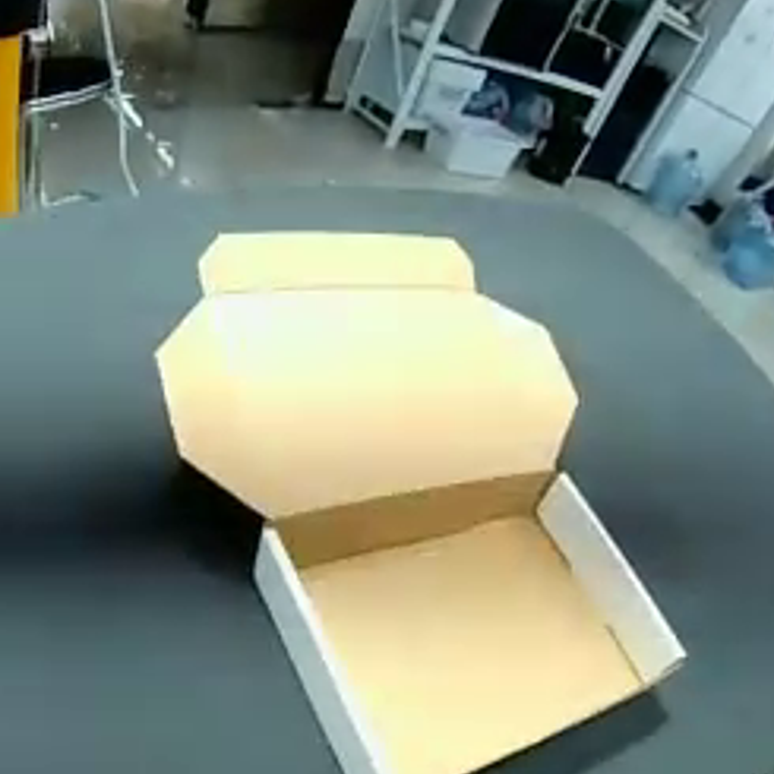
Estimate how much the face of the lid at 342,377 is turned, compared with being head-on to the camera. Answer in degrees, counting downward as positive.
-33

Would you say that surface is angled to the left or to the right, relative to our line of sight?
Right.

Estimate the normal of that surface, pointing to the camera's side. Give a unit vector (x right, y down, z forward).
[0.42, -0.49, -0.76]

